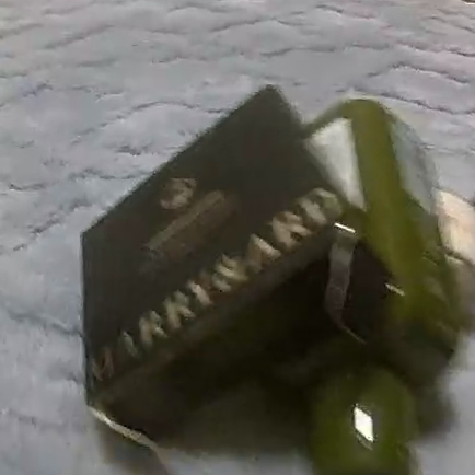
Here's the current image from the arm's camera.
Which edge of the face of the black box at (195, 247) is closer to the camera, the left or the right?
Right

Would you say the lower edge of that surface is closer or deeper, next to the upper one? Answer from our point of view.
Closer

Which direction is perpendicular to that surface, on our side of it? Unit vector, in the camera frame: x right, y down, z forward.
(-0.57, -0.54, -0.61)

